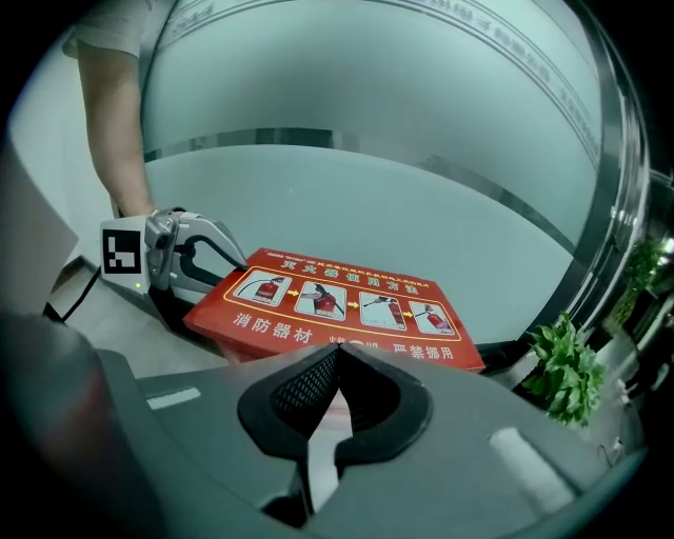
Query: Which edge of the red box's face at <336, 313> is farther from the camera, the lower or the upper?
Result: The upper edge
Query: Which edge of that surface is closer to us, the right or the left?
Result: The left edge
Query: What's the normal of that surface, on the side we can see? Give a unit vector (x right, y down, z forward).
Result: (0.20, -0.82, -0.53)
